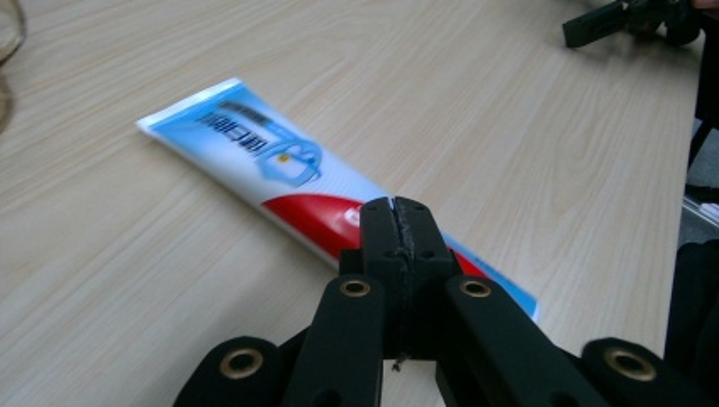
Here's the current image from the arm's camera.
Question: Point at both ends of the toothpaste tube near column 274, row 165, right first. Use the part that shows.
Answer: column 366, row 235 and column 166, row 85

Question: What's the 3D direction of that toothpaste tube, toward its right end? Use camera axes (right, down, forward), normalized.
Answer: x=0.76, y=0.54, z=-0.35

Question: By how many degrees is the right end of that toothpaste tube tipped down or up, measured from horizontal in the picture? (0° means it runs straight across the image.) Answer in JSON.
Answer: {"direction": "down", "degrees": 37}

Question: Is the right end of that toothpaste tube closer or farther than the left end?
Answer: closer

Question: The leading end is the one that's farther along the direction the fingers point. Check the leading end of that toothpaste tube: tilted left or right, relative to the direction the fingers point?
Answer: left

